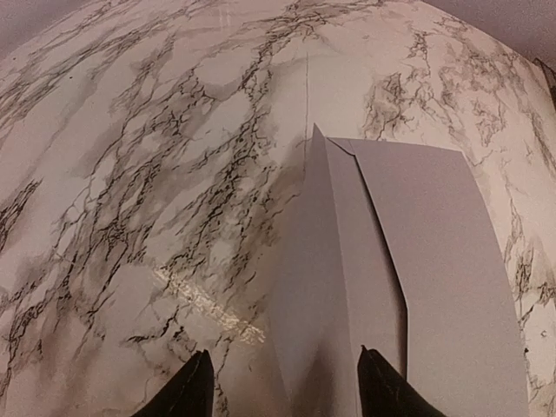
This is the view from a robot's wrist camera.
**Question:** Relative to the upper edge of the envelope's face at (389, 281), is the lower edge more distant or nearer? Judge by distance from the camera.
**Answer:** nearer

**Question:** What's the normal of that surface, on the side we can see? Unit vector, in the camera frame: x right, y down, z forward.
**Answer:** [0.03, -0.50, -0.87]

